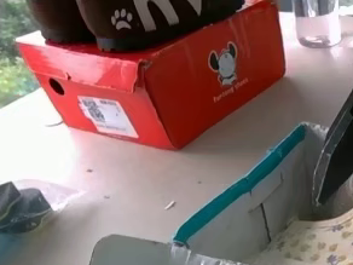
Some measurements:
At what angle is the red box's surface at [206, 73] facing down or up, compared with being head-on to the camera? Down by 6°
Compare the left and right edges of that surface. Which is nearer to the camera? Left
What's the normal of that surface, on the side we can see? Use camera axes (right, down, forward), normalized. (0.69, 0.13, -0.71)
